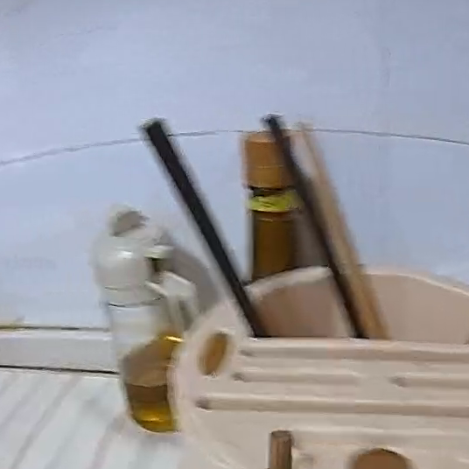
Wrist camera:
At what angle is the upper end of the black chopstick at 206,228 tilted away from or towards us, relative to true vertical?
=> 1° away.
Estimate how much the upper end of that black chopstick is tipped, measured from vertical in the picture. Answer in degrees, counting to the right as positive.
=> -27
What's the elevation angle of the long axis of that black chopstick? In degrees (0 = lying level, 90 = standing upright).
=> 73°.
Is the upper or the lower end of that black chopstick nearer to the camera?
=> Upper.
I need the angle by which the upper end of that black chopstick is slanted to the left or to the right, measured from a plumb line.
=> 17° left.
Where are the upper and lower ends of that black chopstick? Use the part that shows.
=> 150,120 and 261,338
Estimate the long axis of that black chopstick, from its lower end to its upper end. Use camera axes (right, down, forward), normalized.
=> [-0.39, -0.84, -0.38]
